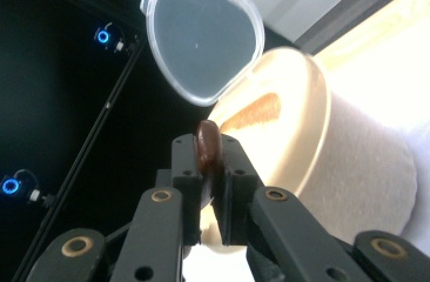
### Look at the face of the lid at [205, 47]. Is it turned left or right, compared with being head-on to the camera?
Left

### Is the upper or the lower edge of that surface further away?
Lower

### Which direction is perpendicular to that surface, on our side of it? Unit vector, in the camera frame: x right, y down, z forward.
[-0.59, 0.65, -0.49]

